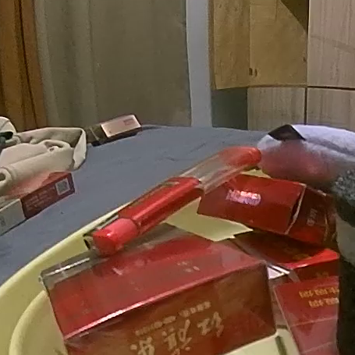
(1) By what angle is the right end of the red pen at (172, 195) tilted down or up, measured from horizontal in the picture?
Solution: up by 32 degrees
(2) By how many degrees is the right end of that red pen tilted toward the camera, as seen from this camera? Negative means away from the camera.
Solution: -41
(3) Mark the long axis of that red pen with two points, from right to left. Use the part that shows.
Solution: (258, 147) and (91, 250)
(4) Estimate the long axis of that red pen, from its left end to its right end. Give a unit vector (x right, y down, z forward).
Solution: [0.65, -0.38, 0.66]
